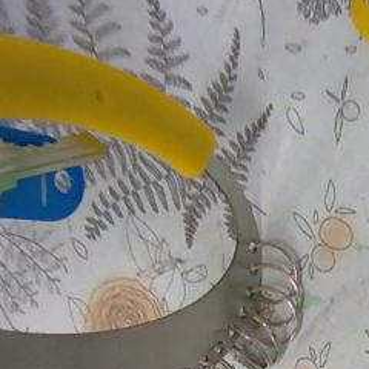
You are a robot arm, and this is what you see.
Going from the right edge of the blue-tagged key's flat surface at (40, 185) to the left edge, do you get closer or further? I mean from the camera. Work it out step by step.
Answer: Normal (right, down, forward): [0.62, 0.27, -0.73]
Result: Closer.
